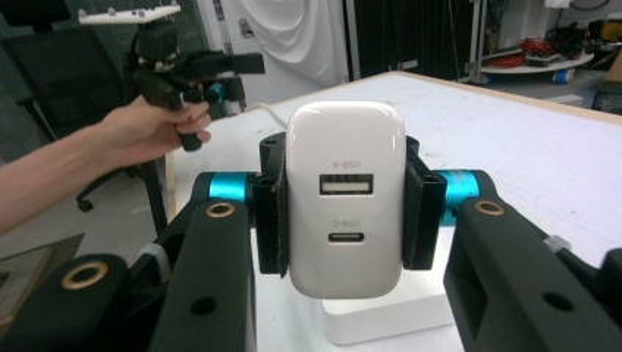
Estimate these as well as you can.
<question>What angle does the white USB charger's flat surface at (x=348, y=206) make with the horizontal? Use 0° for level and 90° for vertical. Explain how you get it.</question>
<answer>Normal (right, down, forward): (-0.02, 0.09, -1.00)
Up: (-0.16, -0.86, -0.48)
Result: 66 degrees.</answer>
